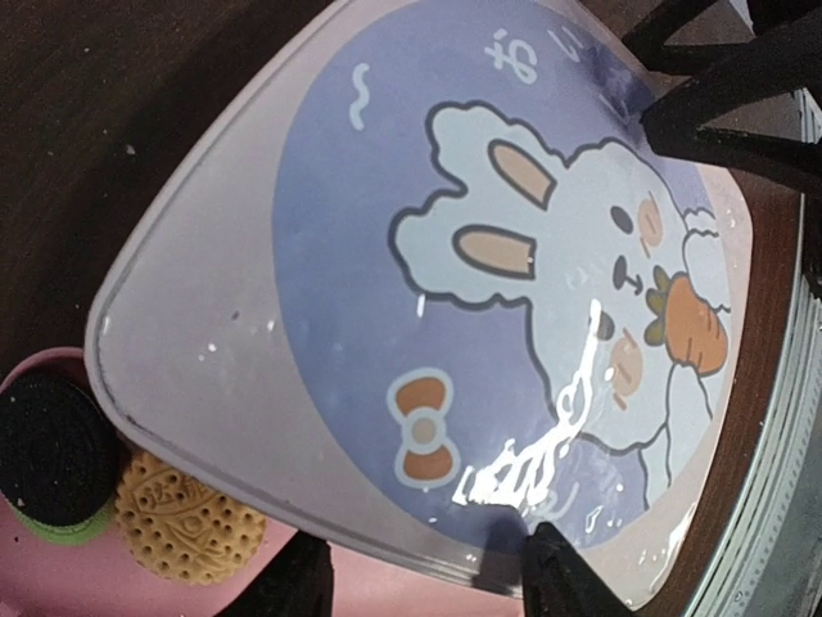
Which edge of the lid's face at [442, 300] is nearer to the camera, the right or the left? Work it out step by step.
Normal (right, down, forward): x=0.36, y=-0.11, z=-0.93
Result: Left.
